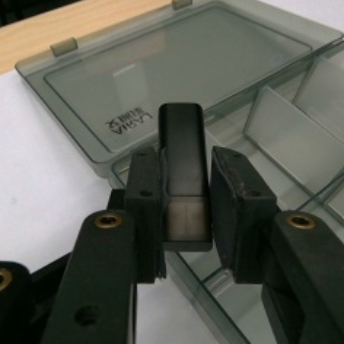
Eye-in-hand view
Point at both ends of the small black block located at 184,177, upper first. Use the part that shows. 183,102 and 185,251
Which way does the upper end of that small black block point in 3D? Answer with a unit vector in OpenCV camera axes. x=0.00, y=-0.91, z=0.41
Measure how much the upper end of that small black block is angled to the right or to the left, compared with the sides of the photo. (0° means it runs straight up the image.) left by 1°
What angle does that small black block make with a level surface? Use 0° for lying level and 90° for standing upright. 9°
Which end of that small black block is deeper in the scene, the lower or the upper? upper
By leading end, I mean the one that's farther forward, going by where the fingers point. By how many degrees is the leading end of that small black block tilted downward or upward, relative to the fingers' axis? up by 49°
